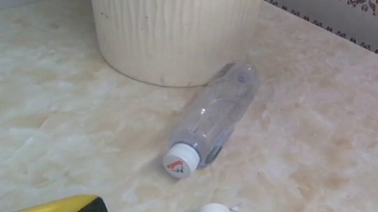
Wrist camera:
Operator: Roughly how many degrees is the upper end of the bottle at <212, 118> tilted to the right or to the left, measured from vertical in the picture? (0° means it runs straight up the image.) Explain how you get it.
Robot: Ends: upper <247, 62>; lower <175, 177>
Result: 32° right
